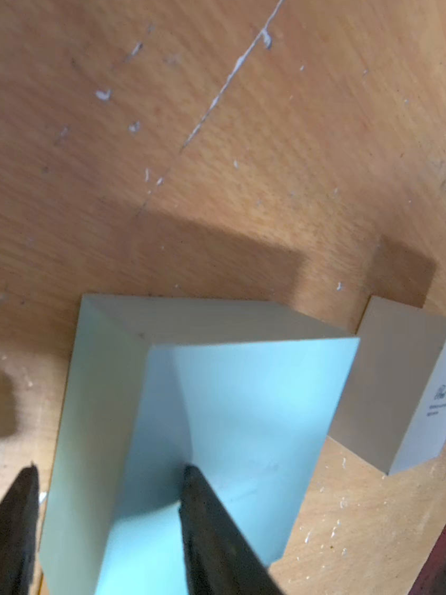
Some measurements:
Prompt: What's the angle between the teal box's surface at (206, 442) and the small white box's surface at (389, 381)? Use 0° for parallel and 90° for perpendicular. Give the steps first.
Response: Normal (right, down, forward): x=0.71, y=0.30, z=-0.63
Other normal: x=-0.58, y=-0.05, z=-0.81
Result: 85 deg

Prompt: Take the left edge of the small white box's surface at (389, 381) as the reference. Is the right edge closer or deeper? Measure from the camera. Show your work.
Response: Normal (right, down, forward): x=-0.58, y=-0.05, z=-0.81
Result: closer

